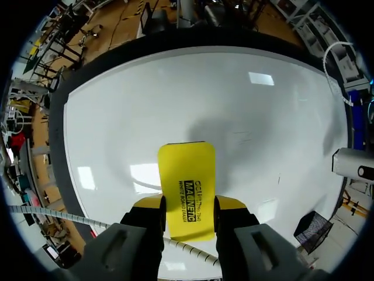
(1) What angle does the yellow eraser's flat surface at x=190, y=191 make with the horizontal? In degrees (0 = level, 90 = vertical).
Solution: 3 degrees.
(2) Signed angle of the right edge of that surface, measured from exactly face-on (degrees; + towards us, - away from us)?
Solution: 1
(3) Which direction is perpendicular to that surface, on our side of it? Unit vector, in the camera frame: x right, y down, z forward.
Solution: x=-0.05, y=-0.01, z=-1.00
